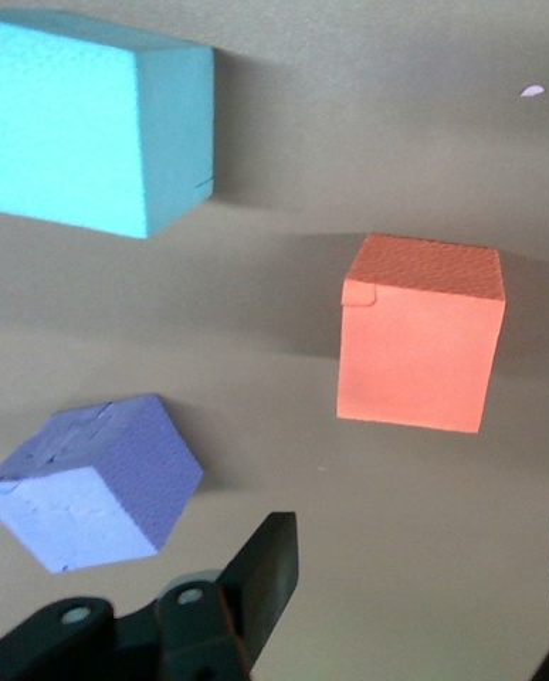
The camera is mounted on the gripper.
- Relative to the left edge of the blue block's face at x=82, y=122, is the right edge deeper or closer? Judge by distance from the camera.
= closer
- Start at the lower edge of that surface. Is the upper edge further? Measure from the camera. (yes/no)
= no
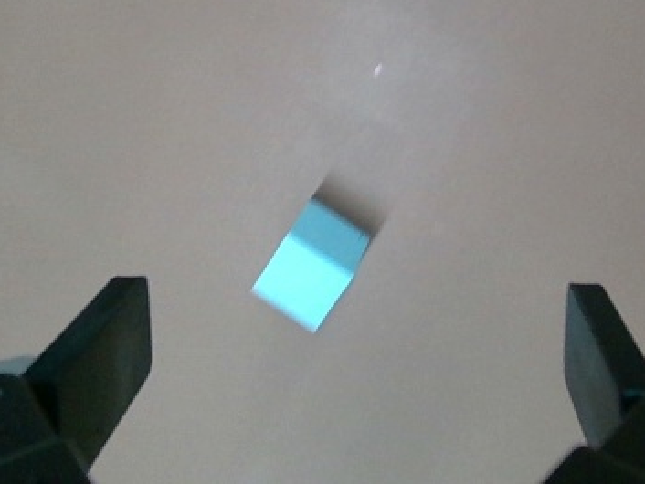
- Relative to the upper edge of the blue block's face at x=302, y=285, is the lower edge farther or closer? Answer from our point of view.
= farther
